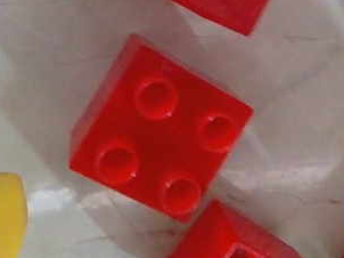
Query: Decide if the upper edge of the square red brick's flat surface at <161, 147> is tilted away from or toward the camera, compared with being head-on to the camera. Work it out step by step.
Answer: Normal (right, down, forward): [0.15, 0.28, -0.95]
Result: toward
